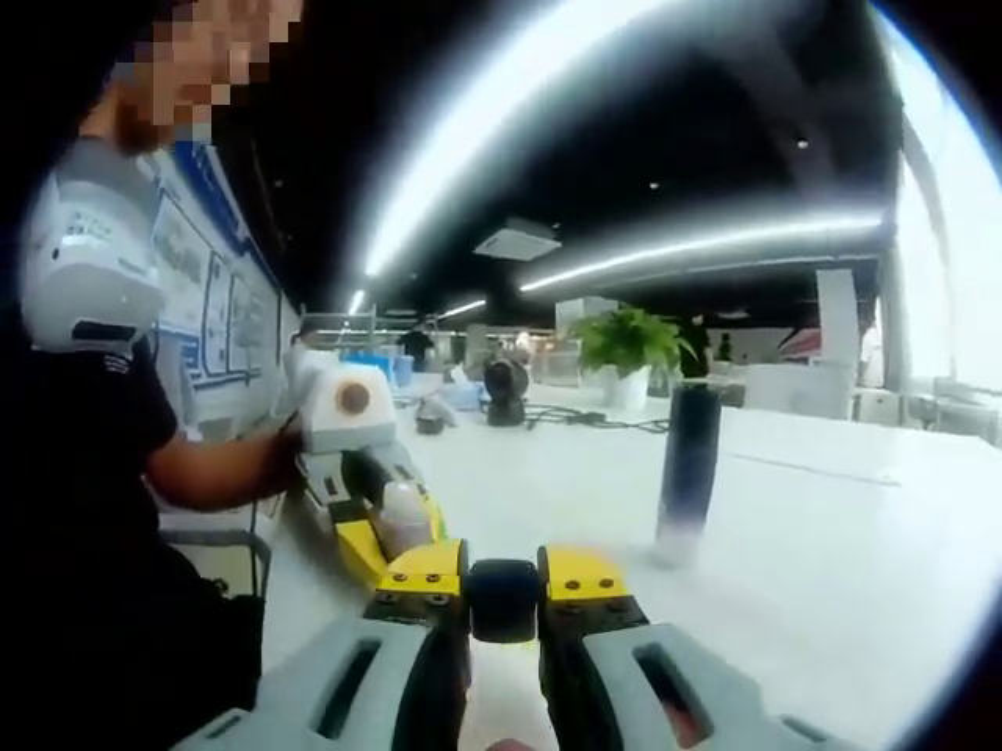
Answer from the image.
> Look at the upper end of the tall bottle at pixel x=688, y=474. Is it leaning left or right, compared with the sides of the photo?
right
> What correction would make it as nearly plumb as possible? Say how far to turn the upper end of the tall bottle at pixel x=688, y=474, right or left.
turn it left by 1 degree
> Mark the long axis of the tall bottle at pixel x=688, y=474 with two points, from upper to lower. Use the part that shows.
x=698, y=382 and x=668, y=564
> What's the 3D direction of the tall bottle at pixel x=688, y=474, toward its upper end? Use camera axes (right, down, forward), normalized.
(0.04, -1.00, -0.04)
